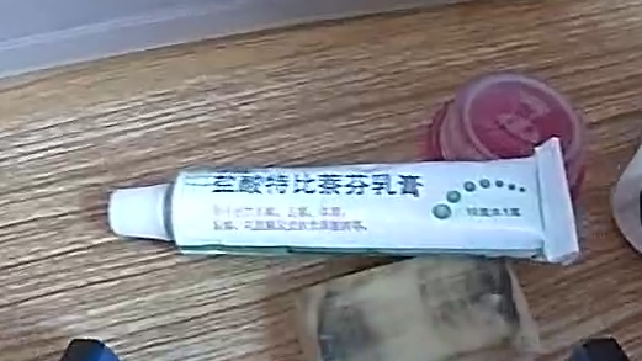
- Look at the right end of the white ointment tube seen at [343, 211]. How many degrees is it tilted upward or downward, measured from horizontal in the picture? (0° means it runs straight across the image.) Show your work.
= Ends: right [578, 207]; left [109, 211]
Result: 0 deg
